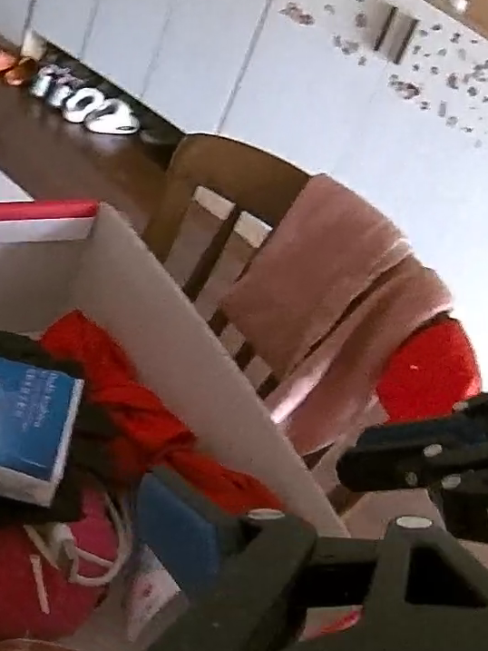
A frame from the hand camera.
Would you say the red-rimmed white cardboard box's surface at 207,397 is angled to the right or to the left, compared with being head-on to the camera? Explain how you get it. Normal (right, down, forward): (-0.70, 0.04, -0.72)
Result: Left.
